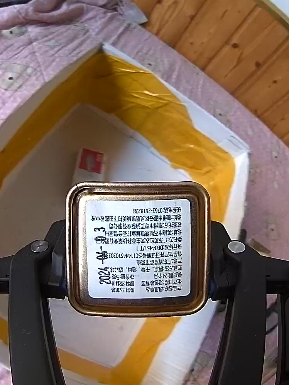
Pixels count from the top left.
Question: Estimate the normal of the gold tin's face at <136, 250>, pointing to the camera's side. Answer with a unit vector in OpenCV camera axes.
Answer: x=0.08, y=-0.05, z=-1.00

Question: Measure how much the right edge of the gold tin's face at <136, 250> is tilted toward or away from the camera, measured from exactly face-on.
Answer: Away by 3°.

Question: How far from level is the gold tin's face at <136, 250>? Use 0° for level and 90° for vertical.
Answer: 25°.

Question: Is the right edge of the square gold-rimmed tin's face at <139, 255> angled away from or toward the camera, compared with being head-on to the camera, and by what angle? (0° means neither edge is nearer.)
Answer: Away by 4°.

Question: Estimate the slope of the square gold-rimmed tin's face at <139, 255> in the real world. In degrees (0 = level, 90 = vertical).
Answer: 24°.

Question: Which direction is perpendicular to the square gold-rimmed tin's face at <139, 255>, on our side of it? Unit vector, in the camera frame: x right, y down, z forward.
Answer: x=0.08, y=-0.06, z=-0.99

